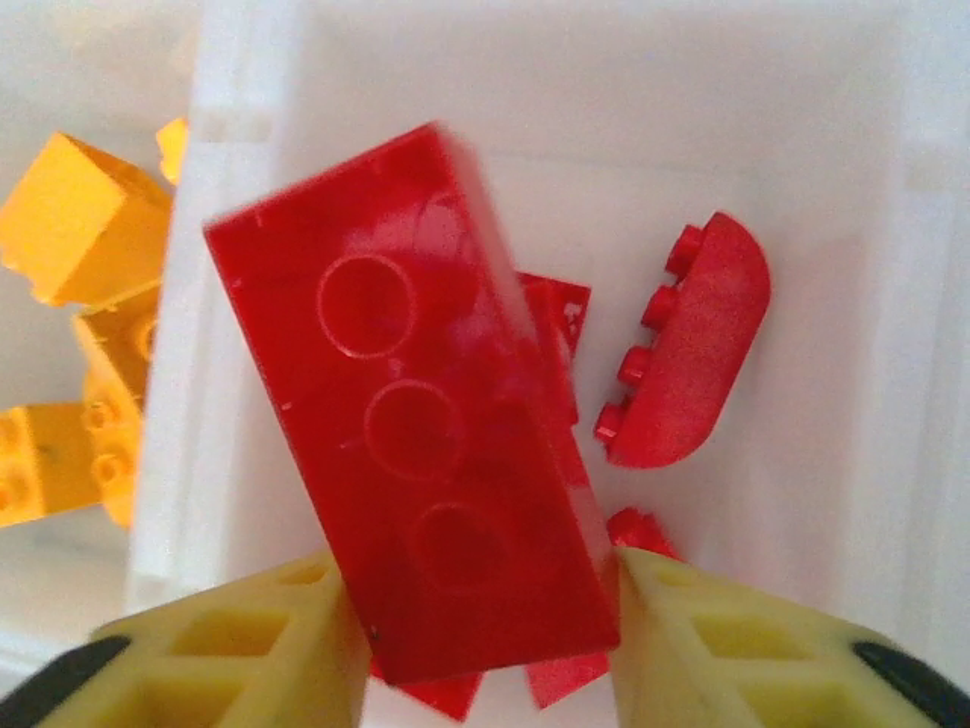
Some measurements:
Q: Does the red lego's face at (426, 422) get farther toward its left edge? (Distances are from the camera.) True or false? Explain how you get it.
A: Normal (right, down, forward): x=-0.13, y=0.21, z=-0.97
Result: True.
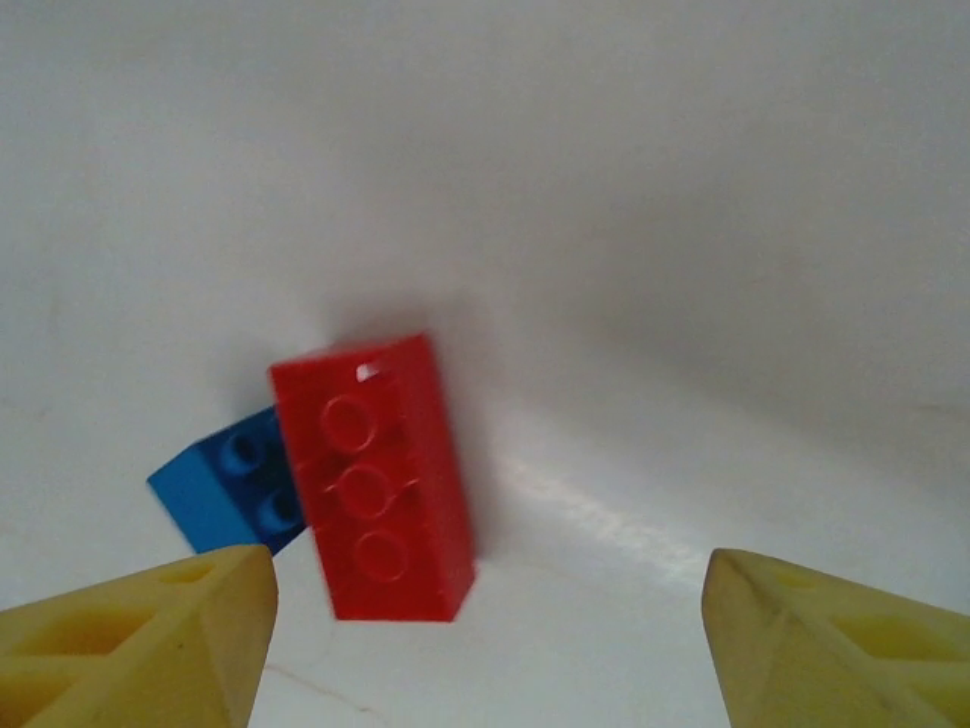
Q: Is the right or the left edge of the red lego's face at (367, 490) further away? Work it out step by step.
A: Normal (right, down, forward): x=-0.29, y=0.22, z=-0.93
Result: Left.
